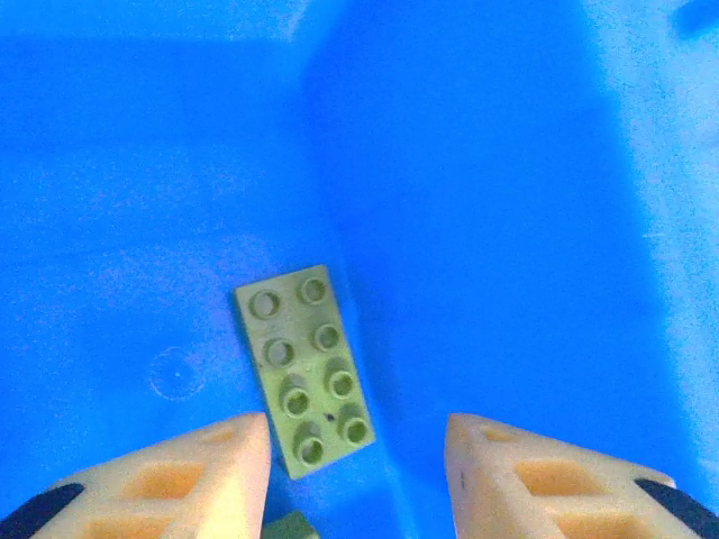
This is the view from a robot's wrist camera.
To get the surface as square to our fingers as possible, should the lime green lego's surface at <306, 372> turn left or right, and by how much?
turn it 28° left
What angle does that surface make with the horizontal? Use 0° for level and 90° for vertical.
1°
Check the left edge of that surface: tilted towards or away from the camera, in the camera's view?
towards the camera
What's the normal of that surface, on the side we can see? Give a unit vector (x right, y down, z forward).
(0.41, -0.12, -0.90)
